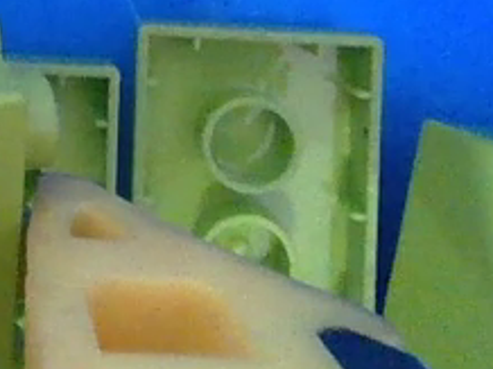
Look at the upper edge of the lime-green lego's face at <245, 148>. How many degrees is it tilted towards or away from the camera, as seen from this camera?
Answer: 10 deg towards the camera
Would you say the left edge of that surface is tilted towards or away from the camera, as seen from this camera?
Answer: Towards the camera
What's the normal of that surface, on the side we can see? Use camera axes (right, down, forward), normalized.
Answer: (0.22, 0.21, -0.95)
